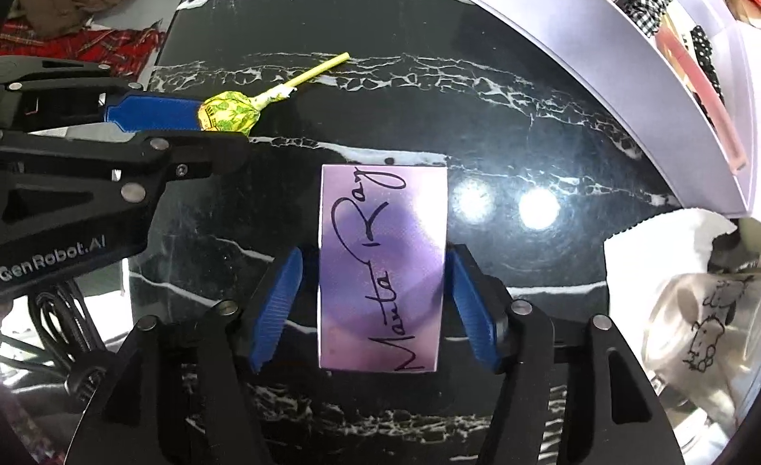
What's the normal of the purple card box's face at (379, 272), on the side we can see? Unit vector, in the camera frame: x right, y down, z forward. (-0.03, 0.06, -1.00)
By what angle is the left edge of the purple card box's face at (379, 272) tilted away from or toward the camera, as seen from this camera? 2 degrees away from the camera.
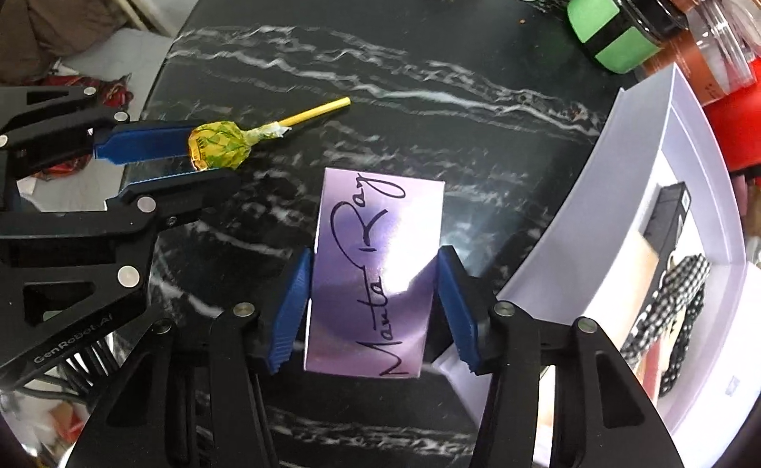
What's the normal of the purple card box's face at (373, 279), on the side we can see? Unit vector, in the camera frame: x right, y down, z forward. (0.12, 0.03, -0.99)
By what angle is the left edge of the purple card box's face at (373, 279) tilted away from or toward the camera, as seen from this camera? 6 degrees toward the camera.
